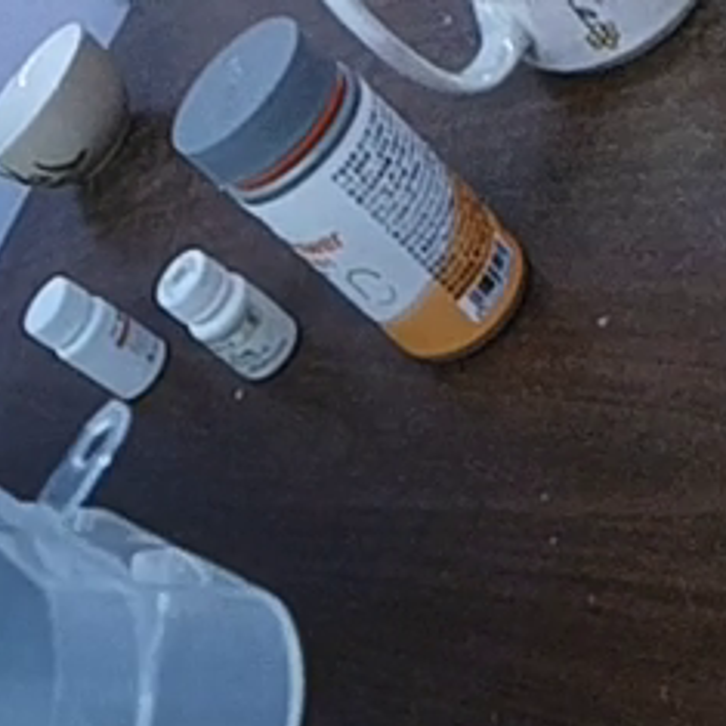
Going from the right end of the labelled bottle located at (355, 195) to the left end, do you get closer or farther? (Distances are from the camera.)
closer
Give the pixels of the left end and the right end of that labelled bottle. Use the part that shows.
(206, 66) and (494, 336)
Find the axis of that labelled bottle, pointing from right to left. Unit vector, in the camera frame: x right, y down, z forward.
[-0.62, -0.56, -0.55]
